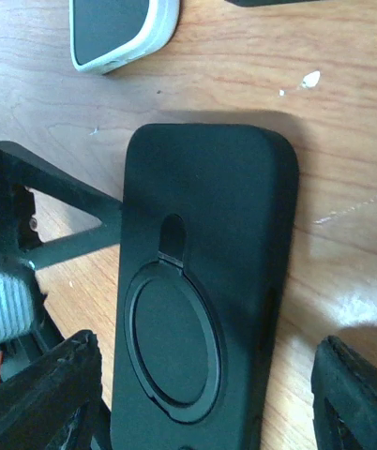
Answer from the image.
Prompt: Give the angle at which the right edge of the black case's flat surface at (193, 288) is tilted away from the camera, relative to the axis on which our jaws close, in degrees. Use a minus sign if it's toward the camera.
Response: -46

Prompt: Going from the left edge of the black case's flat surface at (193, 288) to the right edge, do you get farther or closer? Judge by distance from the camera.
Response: closer

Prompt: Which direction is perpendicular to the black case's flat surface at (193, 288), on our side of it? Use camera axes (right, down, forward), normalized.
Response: (-0.76, 0.05, -0.65)

